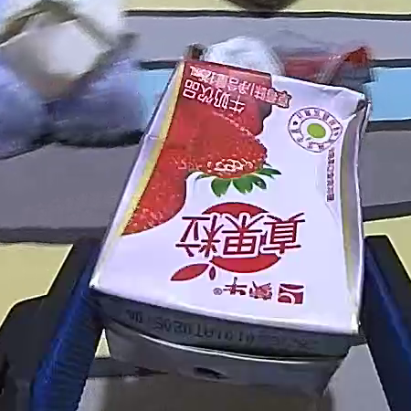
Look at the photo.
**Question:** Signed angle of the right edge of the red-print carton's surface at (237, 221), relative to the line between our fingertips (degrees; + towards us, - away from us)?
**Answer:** -5

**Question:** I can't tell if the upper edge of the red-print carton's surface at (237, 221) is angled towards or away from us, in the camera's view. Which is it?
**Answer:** away

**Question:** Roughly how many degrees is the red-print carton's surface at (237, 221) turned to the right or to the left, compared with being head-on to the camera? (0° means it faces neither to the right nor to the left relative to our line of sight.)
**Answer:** 8° right

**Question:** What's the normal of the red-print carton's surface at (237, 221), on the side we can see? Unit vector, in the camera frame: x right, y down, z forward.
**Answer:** x=0.07, y=-0.63, z=-0.78

